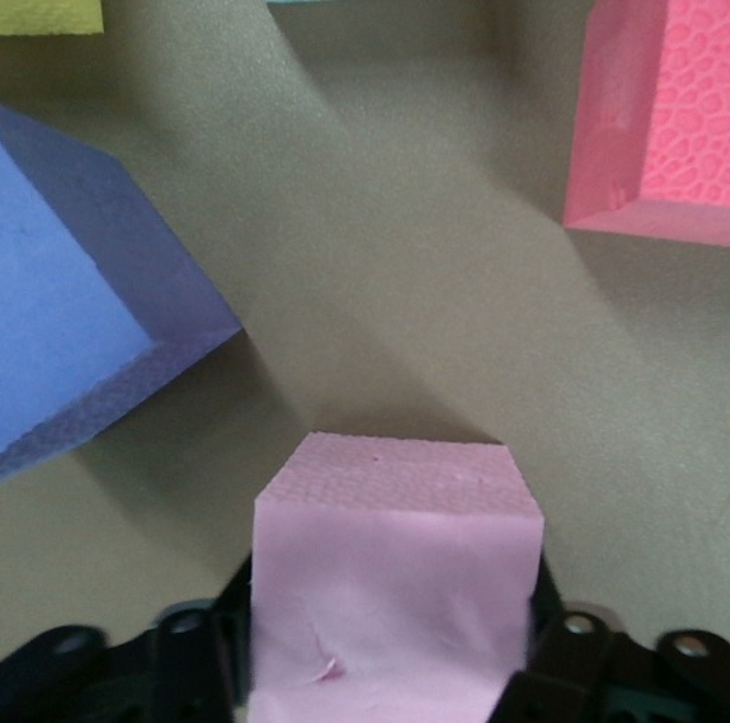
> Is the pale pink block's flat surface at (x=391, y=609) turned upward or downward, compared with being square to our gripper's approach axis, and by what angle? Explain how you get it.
Normal (right, down, forward): (-0.08, 0.10, -0.99)
Fingers: (0.12, -0.08, 0.99)
Result: 1 degree downward
